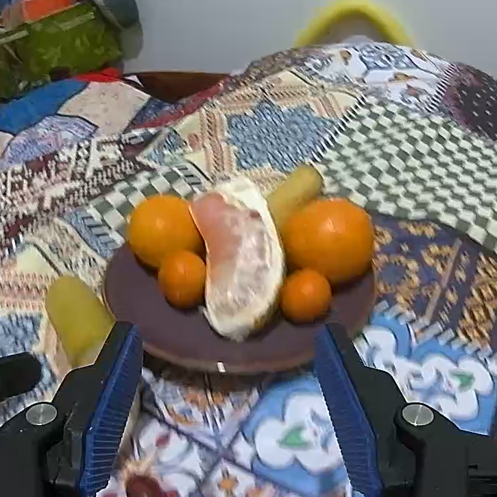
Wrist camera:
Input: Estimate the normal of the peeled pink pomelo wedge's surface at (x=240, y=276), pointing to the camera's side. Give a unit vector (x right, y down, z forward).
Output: x=-0.26, y=-0.46, z=-0.85
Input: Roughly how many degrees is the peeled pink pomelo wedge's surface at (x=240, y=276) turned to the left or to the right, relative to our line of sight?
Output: To the left by 18°.
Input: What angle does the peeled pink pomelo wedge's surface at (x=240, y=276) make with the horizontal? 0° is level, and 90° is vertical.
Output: 25°.
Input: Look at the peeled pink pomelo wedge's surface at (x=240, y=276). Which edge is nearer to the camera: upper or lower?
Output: The lower edge.
